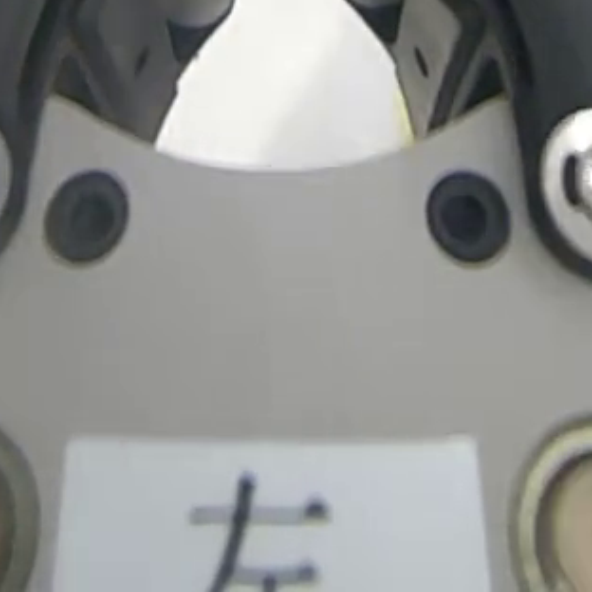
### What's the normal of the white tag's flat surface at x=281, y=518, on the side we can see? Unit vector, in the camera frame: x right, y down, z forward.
x=0.08, y=-0.09, z=-0.99

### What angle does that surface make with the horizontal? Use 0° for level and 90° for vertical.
64°

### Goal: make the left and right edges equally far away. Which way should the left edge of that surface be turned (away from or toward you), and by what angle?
Turn it away from me by 4°

